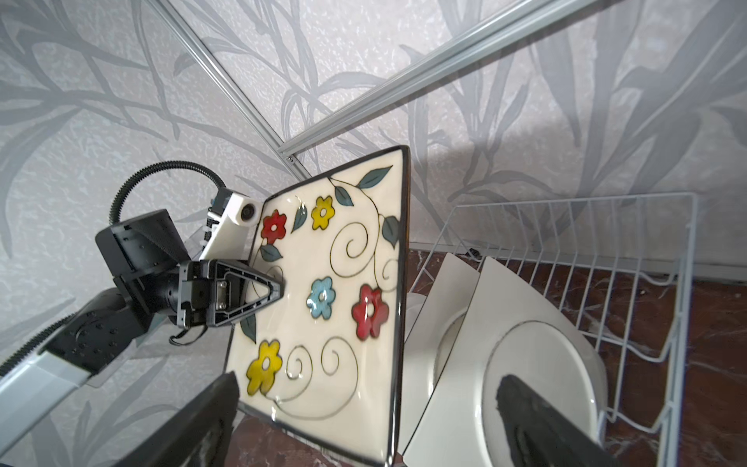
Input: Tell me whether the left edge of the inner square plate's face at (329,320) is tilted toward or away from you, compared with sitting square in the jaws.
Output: away from me
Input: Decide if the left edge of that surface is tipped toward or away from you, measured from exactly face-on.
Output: away from me
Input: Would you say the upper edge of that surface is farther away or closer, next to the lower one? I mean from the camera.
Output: farther away
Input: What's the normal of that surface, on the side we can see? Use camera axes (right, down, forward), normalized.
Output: x=-0.60, y=-0.33, z=-0.73
